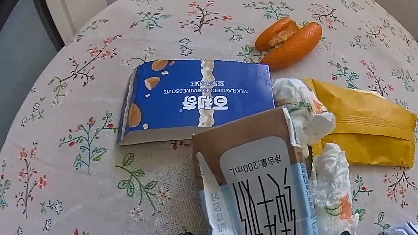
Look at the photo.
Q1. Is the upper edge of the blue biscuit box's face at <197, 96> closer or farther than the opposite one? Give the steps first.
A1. Normal (right, down, forward): (0.03, -0.47, -0.88)
Result: farther

